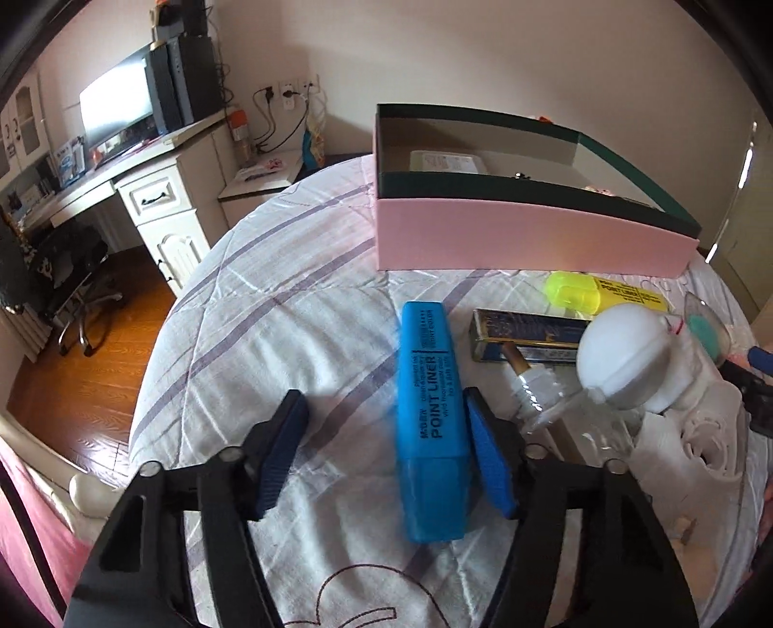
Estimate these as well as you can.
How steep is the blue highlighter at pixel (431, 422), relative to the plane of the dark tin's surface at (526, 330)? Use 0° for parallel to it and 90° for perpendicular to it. 2°
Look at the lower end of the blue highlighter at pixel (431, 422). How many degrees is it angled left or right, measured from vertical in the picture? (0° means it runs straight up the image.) right by 5°
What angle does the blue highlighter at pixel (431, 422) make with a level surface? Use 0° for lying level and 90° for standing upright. 1°
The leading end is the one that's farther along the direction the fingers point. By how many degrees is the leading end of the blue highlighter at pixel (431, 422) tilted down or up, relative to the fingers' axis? up by 33°
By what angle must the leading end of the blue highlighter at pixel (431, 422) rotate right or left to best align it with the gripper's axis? 0°
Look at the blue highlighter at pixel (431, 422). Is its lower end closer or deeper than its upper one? closer
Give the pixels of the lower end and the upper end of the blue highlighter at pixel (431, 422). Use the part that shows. (439, 542) and (419, 300)
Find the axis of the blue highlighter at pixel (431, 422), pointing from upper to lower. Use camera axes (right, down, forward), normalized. (0.01, 0.73, -0.68)
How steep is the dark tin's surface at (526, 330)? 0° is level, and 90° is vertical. 1°
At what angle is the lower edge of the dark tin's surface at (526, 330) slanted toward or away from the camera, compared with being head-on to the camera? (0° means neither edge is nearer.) toward the camera by 42°
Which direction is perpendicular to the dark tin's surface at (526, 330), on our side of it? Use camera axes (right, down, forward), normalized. (0.01, -0.66, -0.75)
